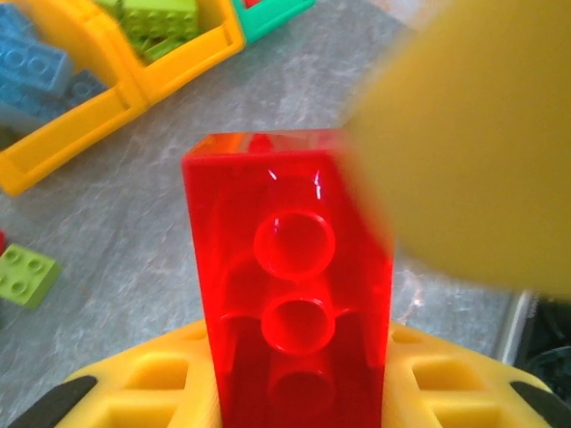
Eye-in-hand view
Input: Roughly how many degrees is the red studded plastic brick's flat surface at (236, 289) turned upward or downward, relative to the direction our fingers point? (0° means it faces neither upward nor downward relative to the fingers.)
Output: 8° up
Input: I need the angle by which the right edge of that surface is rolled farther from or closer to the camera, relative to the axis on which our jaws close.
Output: 1° farther
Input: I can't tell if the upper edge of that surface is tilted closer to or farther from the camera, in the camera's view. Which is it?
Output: closer
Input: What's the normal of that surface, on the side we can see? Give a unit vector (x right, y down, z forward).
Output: [-0.04, 0.35, -0.94]
